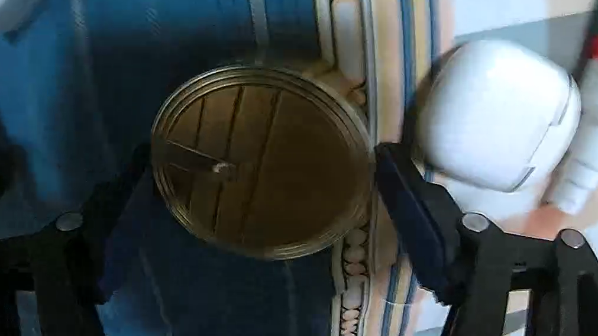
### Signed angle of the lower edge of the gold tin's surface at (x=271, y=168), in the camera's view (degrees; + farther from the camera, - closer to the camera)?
28

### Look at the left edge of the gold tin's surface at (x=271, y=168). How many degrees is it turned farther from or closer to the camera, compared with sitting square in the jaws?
Farther by 6 deg.

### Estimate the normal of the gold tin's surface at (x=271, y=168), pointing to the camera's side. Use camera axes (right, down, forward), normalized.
[-0.02, 0.47, -0.88]

